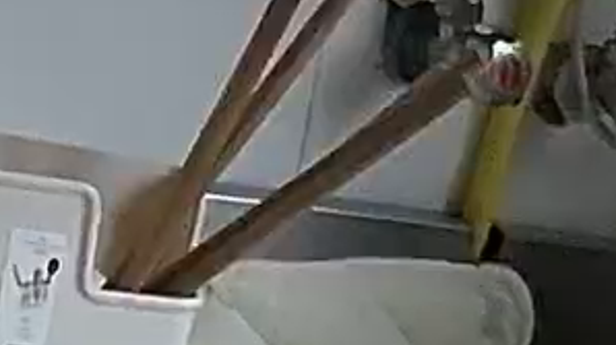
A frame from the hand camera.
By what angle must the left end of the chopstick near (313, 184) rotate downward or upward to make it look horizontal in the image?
Turn it 36° upward

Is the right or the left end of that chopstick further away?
The left end

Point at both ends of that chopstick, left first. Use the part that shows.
(153, 298) and (470, 70)

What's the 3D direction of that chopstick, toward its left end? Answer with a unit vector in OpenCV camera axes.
(-0.77, 0.56, 0.30)

